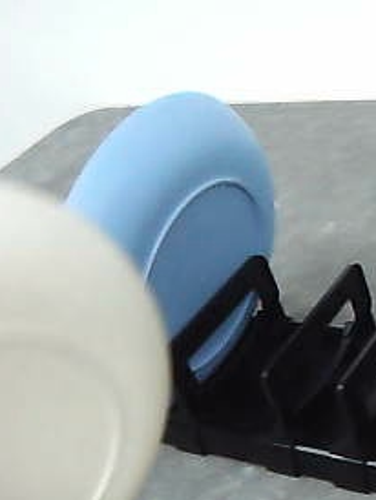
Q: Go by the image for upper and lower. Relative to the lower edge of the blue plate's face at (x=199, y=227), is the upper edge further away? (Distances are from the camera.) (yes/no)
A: No.
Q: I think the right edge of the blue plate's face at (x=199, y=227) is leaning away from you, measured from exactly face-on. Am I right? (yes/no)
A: Yes.
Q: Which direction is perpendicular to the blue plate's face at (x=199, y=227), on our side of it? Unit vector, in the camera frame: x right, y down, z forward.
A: [0.79, 0.35, -0.50]
